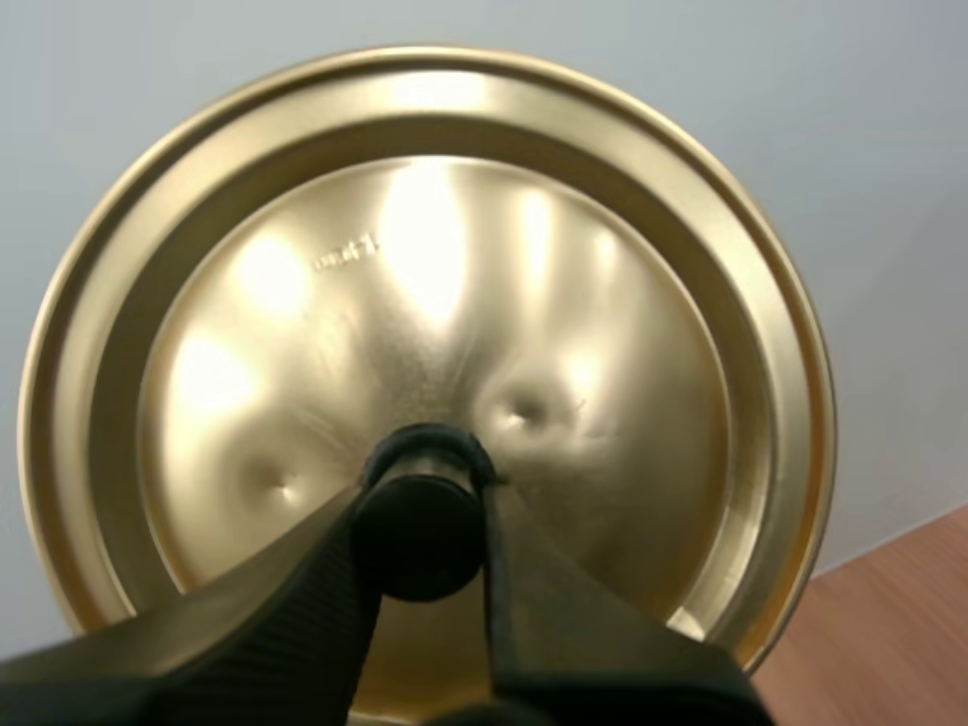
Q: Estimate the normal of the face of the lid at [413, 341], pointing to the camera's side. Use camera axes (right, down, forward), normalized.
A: (0.00, 0.03, -1.00)
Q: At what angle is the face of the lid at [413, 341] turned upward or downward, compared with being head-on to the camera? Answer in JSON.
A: {"direction": "none", "degrees": 0}
